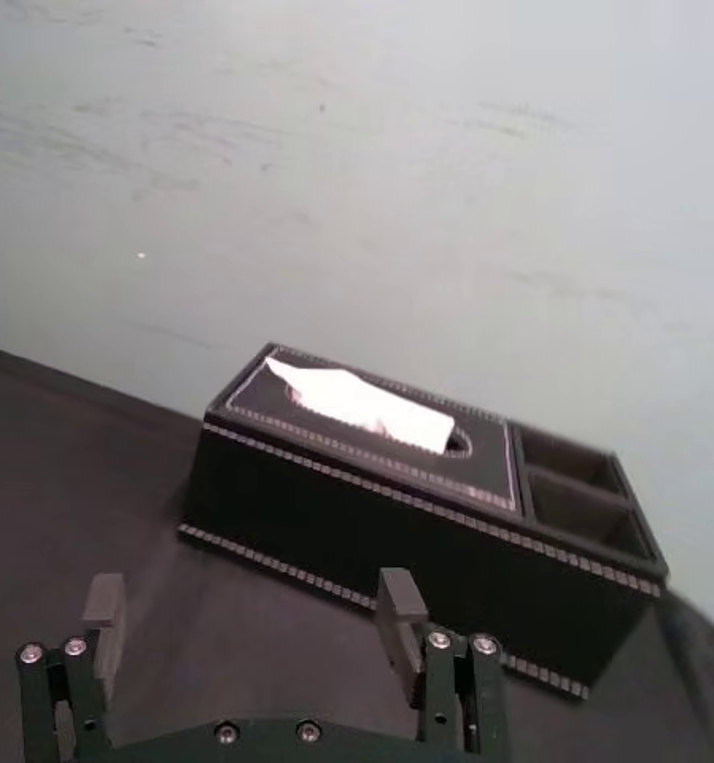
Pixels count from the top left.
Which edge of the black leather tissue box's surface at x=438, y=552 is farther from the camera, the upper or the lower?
the lower edge
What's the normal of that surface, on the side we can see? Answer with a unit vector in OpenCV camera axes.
x=-0.16, y=0.36, z=-0.92
